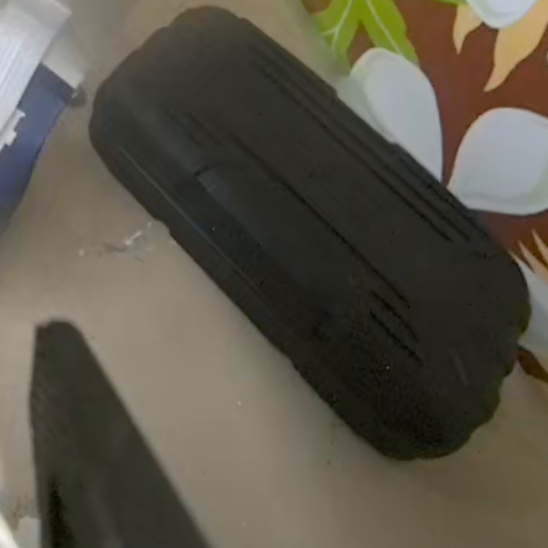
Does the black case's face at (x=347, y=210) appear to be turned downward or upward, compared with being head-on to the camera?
Up
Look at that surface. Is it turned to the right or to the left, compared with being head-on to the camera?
Right
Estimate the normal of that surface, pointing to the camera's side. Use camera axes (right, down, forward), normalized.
x=0.49, y=-0.42, z=-0.76
